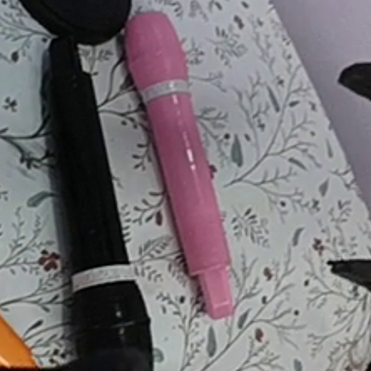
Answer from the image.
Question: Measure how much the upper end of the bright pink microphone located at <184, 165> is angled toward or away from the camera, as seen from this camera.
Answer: 10 degrees away.

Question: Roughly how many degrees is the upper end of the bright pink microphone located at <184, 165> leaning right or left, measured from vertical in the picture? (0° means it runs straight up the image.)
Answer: 15 degrees left.

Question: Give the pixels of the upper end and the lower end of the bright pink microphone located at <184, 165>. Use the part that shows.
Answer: <142, 14> and <222, 317>

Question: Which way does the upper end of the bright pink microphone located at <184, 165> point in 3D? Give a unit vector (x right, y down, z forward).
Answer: (-0.25, -0.96, 0.12)

